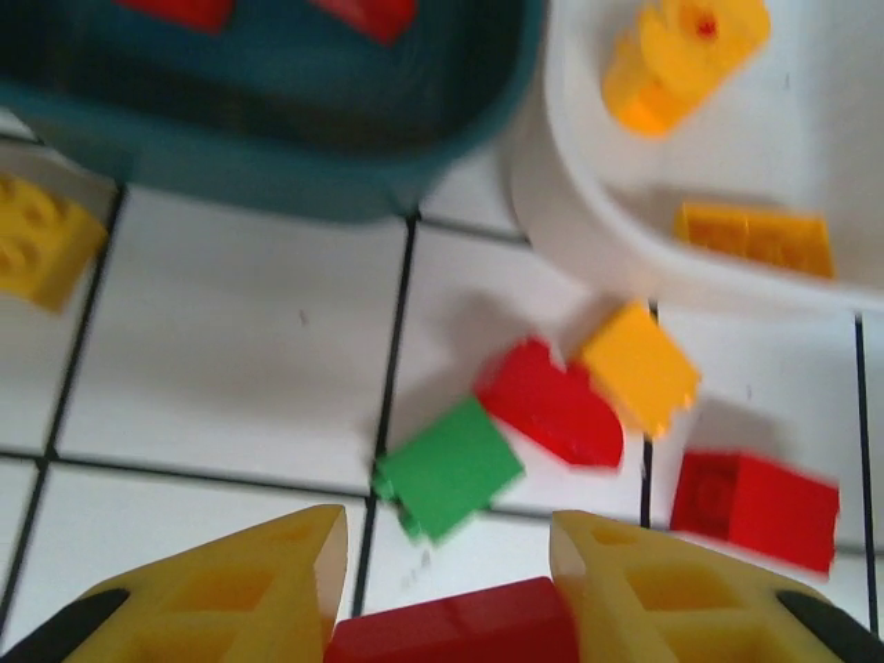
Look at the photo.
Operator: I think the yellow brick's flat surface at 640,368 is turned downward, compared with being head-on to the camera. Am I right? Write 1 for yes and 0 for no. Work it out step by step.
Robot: Normal (right, down, forward): [0.20, -0.18, -0.96]
Result: 0
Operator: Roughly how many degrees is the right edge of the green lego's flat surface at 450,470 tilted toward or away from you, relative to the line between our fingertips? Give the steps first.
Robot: Normal (right, down, forward): [0.20, -0.18, -0.96]
Line between the fingertips: [1.00, 0.00, 0.00]
Result: Away by 12°.
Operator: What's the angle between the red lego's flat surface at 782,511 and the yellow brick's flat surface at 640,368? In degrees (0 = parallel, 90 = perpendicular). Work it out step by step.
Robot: Normal (right, down, forward): [0.22, -0.17, -0.96]
Other normal: [0.20, -0.18, -0.96]
Result: 1°.
